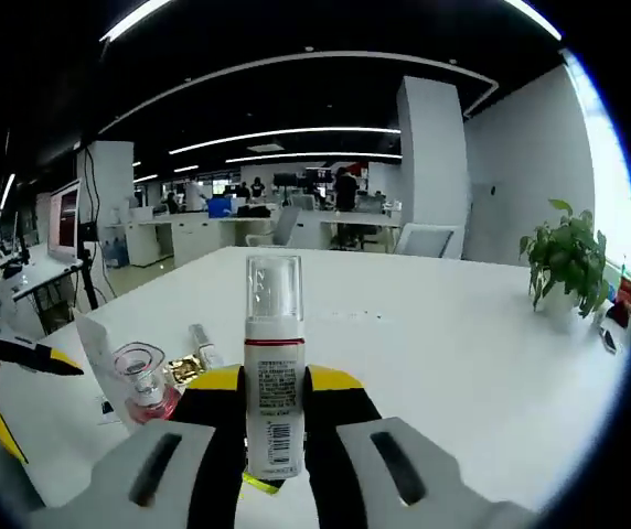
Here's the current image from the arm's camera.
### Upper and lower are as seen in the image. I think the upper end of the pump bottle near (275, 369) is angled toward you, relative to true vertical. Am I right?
No

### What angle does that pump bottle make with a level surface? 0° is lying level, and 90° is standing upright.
61 deg

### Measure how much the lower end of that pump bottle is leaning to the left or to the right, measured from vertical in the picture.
0 deg

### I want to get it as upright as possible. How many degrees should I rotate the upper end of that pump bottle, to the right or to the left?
Turn it 3 deg left

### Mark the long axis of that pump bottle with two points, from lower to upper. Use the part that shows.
(274, 480) and (275, 255)

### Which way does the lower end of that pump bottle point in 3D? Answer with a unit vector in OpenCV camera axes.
(0.03, 0.98, -0.21)

